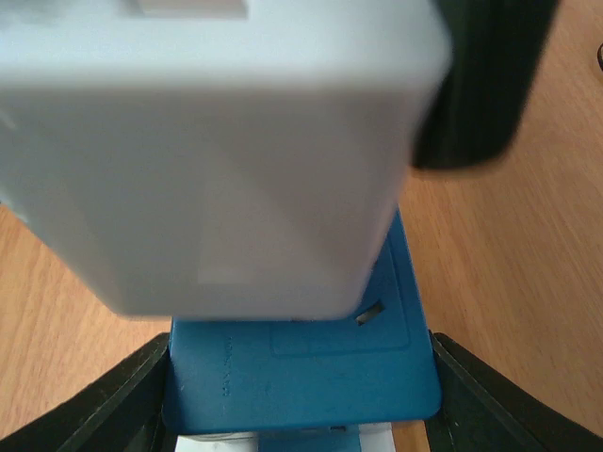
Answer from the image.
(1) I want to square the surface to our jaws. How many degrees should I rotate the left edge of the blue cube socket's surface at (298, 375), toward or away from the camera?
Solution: 0 degrees.
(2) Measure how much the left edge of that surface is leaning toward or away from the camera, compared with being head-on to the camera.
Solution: Away by 1 degree.
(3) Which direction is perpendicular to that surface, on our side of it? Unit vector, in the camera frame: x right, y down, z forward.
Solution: [-0.01, -0.46, -0.89]
